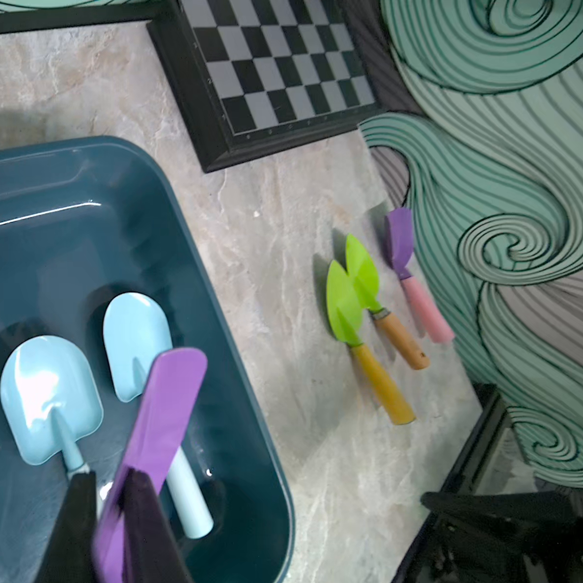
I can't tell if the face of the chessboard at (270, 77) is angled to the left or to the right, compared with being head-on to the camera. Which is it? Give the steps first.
Normal (right, down, forward): [0.78, -0.18, -0.60]
Result: right
